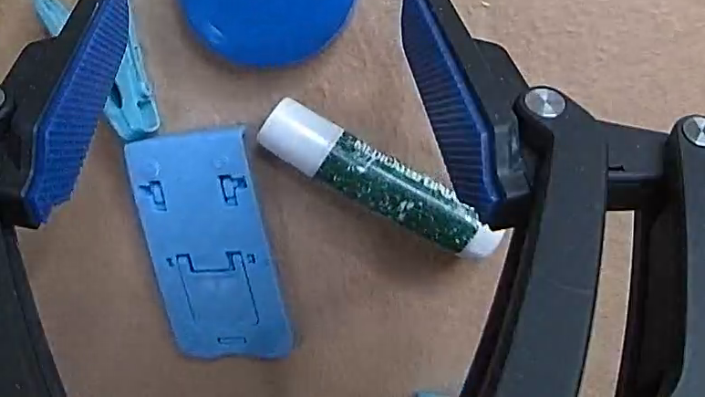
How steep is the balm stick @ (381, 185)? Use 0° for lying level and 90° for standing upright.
0°

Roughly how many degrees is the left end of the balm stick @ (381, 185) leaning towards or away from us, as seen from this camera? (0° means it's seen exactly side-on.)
towards by 6°

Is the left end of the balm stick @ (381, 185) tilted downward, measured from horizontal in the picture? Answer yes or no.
no

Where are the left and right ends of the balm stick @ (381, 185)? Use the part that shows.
(269, 114) and (496, 247)

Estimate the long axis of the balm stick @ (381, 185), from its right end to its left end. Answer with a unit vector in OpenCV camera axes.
x=-0.83, y=-0.55, z=-0.08

